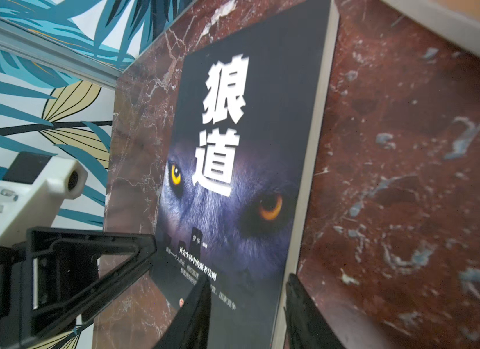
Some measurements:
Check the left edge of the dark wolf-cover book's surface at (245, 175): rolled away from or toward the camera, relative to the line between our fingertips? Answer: Away from the camera
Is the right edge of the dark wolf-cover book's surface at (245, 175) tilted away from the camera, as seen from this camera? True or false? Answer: False
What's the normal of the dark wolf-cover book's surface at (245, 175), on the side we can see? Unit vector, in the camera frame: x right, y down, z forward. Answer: (-0.67, -0.09, -0.74)
